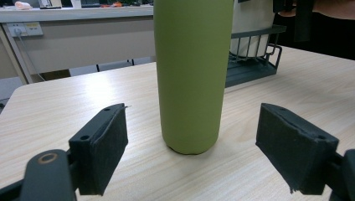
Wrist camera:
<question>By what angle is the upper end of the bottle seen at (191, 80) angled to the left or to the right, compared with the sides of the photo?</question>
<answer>To the right by 1°</answer>
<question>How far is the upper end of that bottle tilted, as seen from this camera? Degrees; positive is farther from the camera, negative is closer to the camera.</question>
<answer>-28</answer>
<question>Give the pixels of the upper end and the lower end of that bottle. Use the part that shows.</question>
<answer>(192, 0) and (190, 154)</answer>
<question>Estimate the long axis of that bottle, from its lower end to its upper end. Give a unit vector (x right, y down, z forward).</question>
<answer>[-0.02, -0.87, -0.50]</answer>
